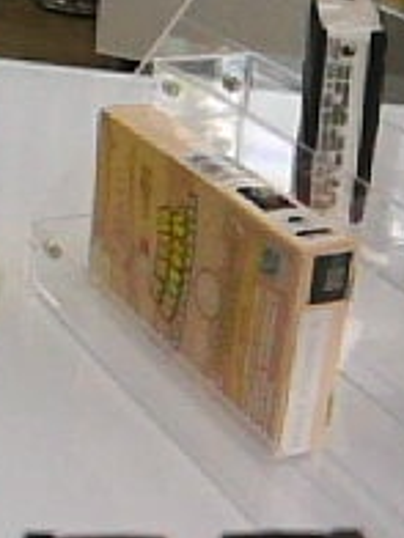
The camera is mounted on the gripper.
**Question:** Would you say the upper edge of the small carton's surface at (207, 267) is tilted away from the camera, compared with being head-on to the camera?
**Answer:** no

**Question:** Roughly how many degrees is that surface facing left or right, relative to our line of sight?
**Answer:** 59 degrees left

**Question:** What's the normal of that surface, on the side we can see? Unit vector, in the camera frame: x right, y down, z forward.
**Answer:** x=-0.85, y=0.11, z=-0.51

